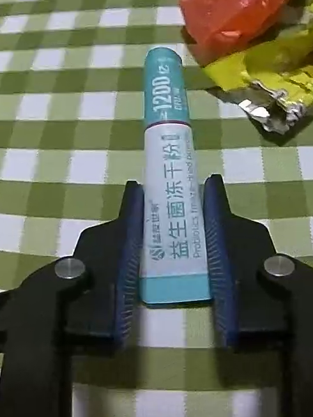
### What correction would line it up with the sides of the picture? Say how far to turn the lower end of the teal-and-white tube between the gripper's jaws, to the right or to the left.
Turn it 3° left

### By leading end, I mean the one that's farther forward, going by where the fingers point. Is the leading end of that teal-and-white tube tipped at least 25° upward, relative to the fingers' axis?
Yep

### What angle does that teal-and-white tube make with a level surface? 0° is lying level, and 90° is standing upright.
8°

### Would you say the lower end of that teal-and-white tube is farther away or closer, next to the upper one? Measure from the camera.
Closer

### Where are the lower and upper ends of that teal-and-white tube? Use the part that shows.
178,306 and 164,46

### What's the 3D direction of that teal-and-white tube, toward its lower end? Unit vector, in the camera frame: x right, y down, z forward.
x=0.04, y=0.96, z=-0.26

